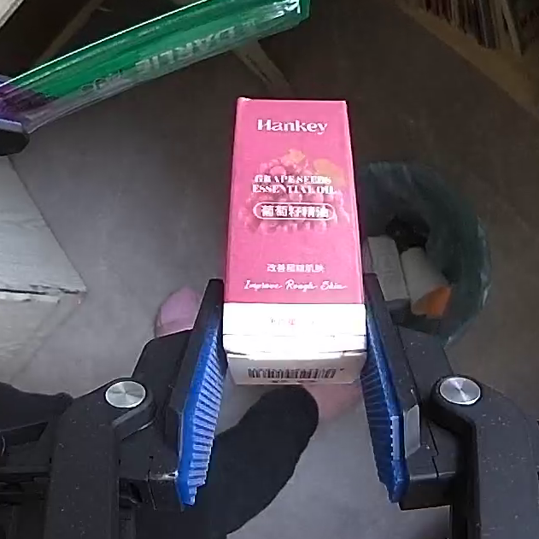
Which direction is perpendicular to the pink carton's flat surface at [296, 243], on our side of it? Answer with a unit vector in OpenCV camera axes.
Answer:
x=-0.02, y=-0.38, z=-0.93
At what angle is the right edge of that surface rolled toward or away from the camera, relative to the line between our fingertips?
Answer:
1° away
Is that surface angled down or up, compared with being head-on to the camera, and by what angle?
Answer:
25° up
